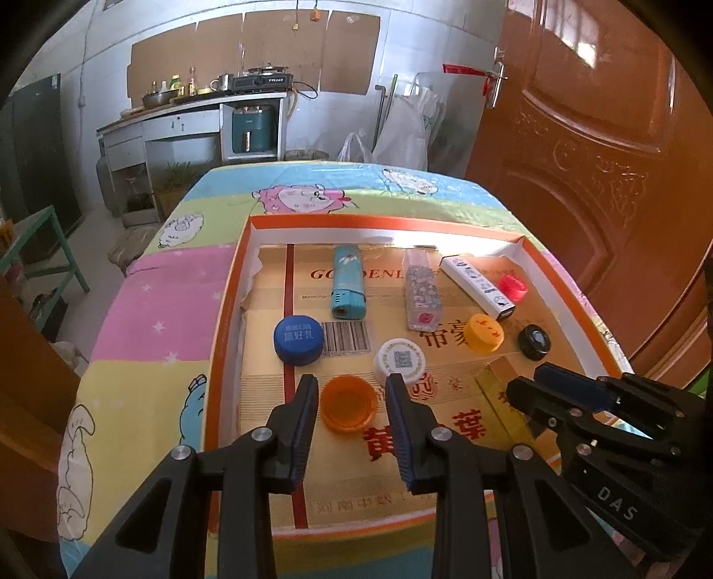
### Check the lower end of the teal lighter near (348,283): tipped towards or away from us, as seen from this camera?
Towards.

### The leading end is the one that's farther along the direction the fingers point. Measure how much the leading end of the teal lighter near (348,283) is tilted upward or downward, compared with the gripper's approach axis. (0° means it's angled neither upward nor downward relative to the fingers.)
Up by 30°.

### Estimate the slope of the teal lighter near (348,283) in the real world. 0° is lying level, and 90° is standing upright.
2°.

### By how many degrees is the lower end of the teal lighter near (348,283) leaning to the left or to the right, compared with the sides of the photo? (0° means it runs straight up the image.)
0°.

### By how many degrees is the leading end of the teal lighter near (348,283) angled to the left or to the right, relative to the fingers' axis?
Left by 1°.

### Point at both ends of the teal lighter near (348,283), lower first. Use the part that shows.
(349,320) and (348,245)

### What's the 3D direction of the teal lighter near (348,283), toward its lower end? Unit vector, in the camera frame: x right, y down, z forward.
x=0.02, y=0.65, z=-0.76

